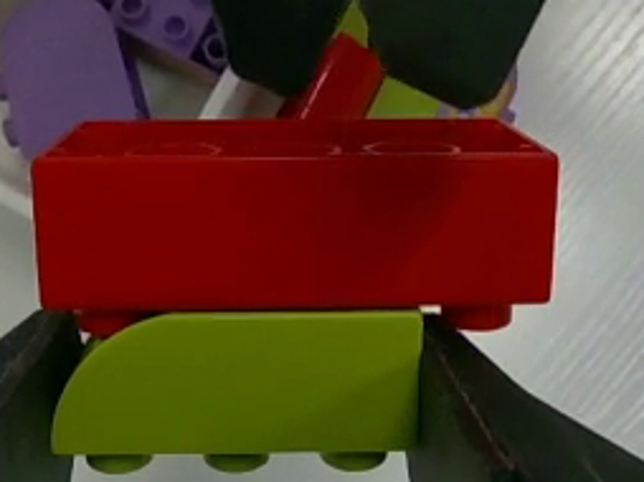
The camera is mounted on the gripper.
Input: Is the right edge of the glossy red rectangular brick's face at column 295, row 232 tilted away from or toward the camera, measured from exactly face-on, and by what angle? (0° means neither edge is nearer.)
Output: away by 2°
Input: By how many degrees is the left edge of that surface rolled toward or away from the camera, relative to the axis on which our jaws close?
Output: toward by 1°
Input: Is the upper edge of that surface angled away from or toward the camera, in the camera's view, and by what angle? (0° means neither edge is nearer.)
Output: toward by 10°
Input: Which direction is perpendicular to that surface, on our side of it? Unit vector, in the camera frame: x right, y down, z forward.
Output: (0.06, 0.18, -0.98)
